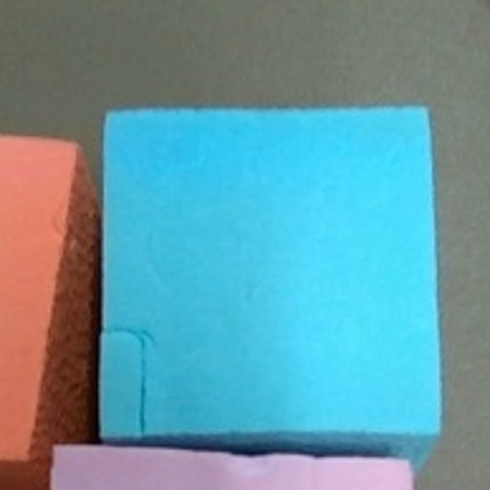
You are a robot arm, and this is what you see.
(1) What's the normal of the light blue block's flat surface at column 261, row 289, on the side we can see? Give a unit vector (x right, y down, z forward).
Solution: x=-0.01, y=-0.46, z=-0.89
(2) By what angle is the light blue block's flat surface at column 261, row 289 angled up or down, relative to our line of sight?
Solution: 25° up.
